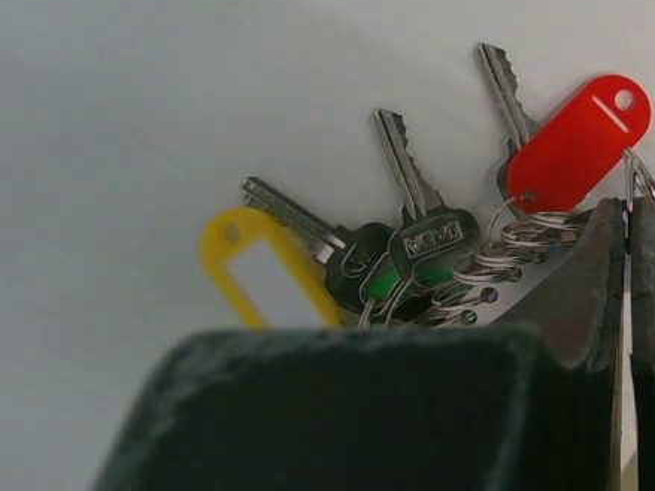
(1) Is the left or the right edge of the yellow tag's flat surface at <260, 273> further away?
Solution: The left edge.
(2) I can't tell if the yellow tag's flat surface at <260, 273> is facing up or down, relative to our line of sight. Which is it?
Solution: Down.
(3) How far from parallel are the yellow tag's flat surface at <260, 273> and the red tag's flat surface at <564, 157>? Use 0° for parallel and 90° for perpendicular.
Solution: 4°.
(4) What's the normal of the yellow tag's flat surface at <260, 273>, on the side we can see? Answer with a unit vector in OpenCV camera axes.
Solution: (-0.36, 0.12, -0.92)
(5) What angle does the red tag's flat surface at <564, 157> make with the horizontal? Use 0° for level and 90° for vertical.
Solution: 1°.
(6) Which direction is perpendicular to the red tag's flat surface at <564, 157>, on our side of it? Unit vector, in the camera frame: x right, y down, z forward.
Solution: (-0.30, 0.12, -0.94)
